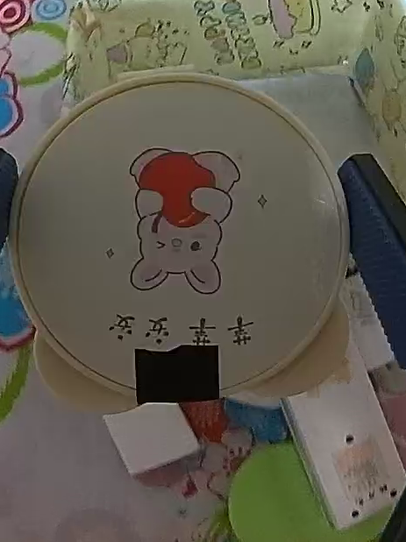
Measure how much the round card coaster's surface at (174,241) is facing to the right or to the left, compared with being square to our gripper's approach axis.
To the left by 4°

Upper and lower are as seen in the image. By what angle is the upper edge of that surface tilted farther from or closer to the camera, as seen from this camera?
Closer to the camera by 3°

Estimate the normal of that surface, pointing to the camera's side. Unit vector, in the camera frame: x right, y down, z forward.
x=0.01, y=0.10, z=-0.99

